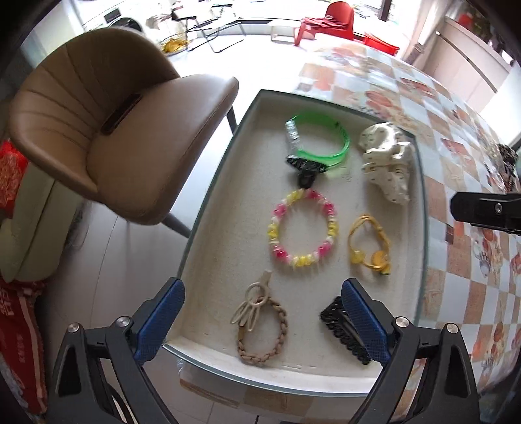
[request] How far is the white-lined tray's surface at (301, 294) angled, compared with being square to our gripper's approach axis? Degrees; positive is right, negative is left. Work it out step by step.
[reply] Normal (right, down, forward): x=-0.05, y=-0.35, z=-0.94
Fingers: x=0.00, y=-0.21, z=0.98
Result: -3
